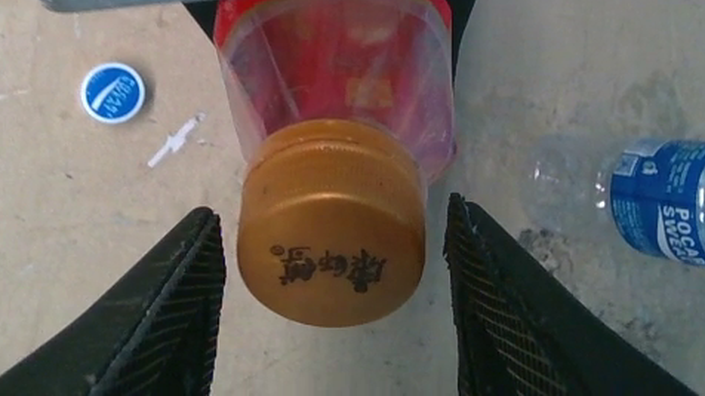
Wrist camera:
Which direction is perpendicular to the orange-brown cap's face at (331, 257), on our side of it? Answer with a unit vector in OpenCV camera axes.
[0.03, 0.64, -0.77]
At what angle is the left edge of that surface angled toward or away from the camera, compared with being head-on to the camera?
0 deg
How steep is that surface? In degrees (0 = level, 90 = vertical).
38 deg
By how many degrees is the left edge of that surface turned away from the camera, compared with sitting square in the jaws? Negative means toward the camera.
-1
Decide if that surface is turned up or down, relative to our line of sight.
down
